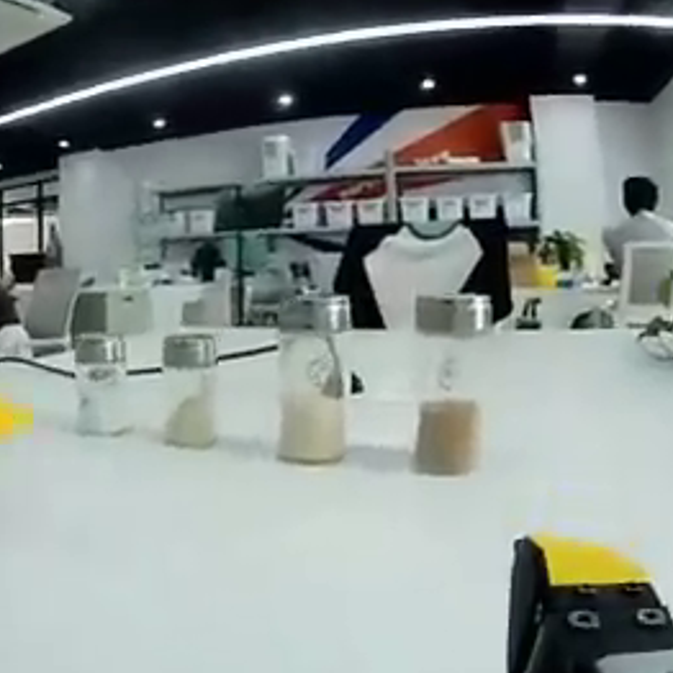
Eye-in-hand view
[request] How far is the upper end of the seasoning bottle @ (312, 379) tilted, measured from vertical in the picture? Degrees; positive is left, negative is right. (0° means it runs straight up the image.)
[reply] -3
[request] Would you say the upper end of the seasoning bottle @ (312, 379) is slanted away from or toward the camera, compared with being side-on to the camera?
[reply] Toward the camera.
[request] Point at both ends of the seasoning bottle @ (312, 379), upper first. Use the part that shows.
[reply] (316, 295) and (307, 462)
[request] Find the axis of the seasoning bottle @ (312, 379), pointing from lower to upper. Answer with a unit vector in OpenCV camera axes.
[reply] [0.05, -0.99, -0.15]
